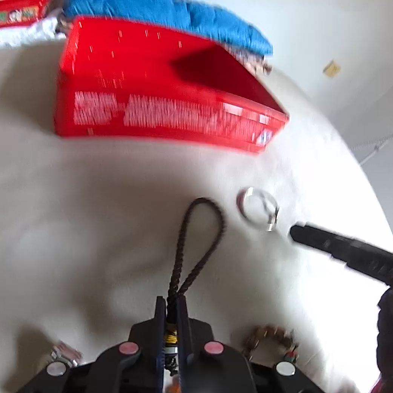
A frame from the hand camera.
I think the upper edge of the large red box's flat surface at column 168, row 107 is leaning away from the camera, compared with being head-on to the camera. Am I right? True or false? False.
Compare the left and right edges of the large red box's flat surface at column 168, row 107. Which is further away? The right edge.
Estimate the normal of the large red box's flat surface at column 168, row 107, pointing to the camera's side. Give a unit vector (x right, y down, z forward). x=0.30, y=0.82, z=-0.49
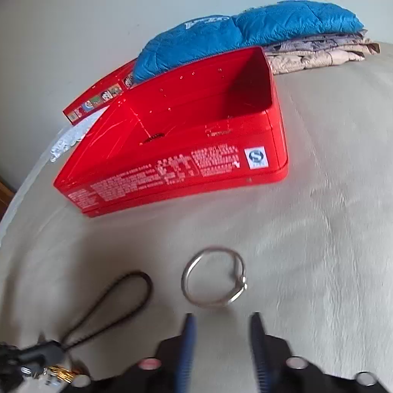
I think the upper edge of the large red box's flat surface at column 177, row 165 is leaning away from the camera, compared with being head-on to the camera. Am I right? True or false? False.
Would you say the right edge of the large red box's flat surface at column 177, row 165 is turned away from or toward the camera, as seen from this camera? Toward.
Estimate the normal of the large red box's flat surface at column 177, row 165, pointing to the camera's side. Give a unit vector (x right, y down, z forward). x=-0.16, y=0.74, z=-0.65
